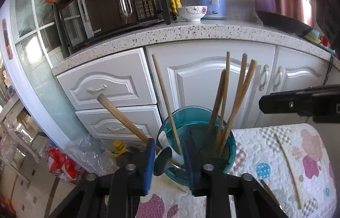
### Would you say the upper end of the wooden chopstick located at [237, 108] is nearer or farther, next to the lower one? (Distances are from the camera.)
nearer

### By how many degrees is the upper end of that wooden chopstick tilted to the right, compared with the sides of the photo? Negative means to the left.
22

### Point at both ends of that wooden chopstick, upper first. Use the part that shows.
[253, 59] and [215, 154]

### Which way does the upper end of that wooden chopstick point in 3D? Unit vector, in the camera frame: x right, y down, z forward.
[0.17, -0.88, -0.45]

